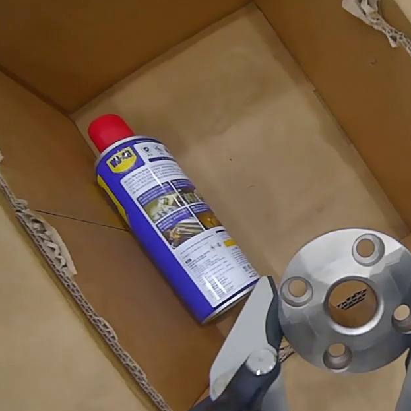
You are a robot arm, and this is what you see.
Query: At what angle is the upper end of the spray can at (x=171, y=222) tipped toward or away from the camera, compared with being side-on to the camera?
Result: 21° away
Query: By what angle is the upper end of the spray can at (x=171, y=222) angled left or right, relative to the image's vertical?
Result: 35° left
